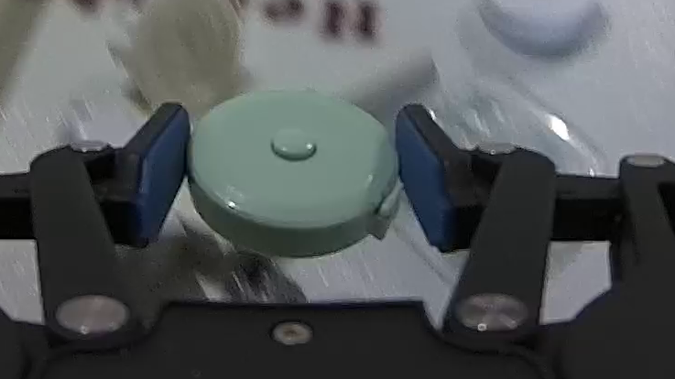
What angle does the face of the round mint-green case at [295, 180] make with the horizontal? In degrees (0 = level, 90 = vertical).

5 deg

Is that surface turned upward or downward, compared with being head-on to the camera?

Up

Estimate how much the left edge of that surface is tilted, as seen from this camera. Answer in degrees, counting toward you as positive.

0

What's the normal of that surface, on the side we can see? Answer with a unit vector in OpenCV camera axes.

x=0.04, y=-0.63, z=-0.78

